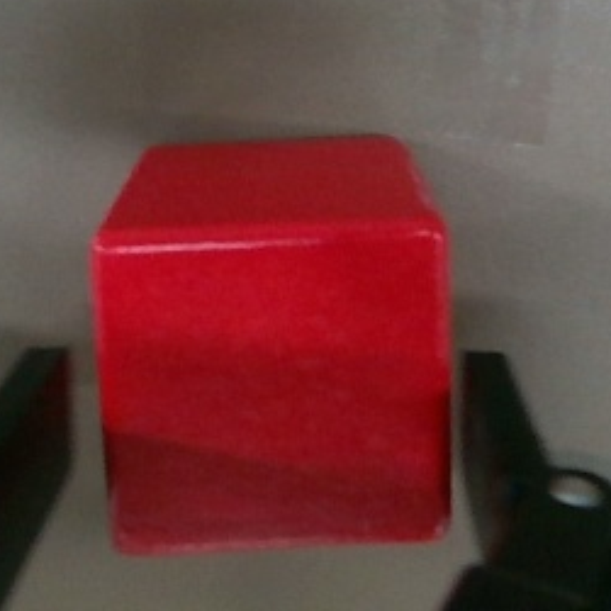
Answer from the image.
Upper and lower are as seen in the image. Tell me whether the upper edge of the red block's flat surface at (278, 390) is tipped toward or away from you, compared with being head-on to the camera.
toward me
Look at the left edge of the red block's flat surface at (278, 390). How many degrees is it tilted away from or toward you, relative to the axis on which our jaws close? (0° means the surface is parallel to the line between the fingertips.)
2 deg toward me
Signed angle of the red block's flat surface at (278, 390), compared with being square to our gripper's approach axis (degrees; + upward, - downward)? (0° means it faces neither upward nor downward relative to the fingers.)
-2
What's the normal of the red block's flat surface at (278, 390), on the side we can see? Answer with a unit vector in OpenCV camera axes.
x=0.02, y=0.38, z=-0.92
